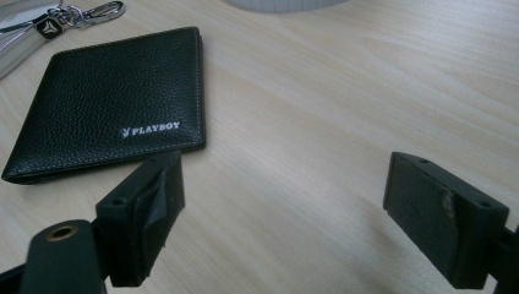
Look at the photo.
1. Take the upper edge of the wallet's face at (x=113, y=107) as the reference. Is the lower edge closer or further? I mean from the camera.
closer
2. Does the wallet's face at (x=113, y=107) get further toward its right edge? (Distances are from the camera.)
no
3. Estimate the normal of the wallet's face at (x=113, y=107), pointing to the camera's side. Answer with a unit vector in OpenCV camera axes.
(-0.12, -0.47, -0.88)
